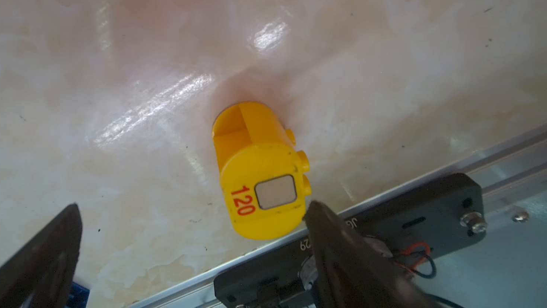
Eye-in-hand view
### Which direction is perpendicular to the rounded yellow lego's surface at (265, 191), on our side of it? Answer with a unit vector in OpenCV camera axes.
(0.30, 0.63, -0.72)

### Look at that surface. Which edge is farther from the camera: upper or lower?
Lower.

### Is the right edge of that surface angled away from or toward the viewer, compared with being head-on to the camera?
Away.

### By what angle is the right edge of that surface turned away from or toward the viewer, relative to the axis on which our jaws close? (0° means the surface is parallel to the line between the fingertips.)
Away by 2°.

